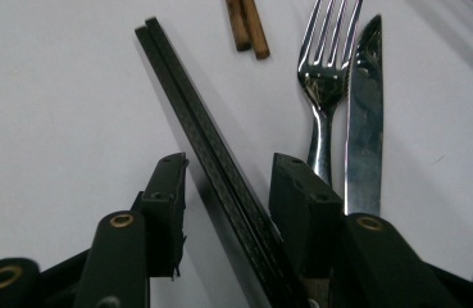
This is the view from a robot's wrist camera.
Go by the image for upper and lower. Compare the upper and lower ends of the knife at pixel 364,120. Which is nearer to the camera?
The lower end
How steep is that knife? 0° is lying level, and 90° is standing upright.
1 degree
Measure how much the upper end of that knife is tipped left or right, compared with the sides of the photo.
Right by 2 degrees
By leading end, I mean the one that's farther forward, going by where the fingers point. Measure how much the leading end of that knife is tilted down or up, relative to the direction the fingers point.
Up by 53 degrees
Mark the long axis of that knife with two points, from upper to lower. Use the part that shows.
367,17 and 360,215
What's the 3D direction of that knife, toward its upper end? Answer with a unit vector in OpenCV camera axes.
(0.19, -0.91, 0.36)
